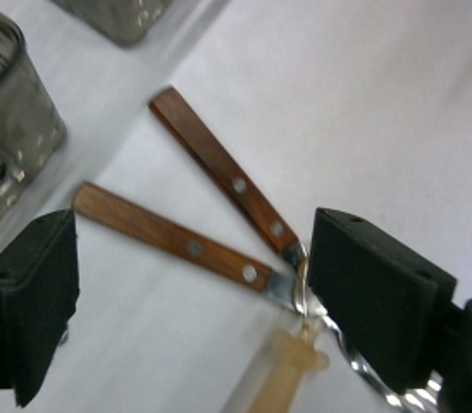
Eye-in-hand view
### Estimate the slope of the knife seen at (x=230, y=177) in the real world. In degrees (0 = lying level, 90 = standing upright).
0°

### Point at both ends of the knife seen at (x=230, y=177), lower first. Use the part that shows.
(x=303, y=264) and (x=159, y=93)

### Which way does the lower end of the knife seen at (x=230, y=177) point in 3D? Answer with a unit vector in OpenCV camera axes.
x=0.64, y=0.77, z=0.01

